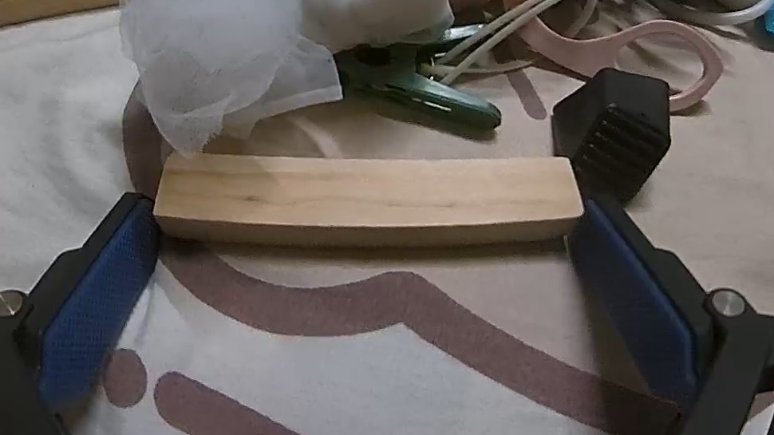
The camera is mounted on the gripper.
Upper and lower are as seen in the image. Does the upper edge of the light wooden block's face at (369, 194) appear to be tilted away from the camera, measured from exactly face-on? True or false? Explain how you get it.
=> Normal (right, down, forward): (0.08, -0.43, -0.90)
Result: true
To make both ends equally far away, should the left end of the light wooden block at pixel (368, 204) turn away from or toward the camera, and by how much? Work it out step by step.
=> Ends: left (155, 193); right (581, 196)
Axis, right to left (right, down, forward): (-1.00, 0.00, -0.09)
Result: turn it 4 deg away from the camera
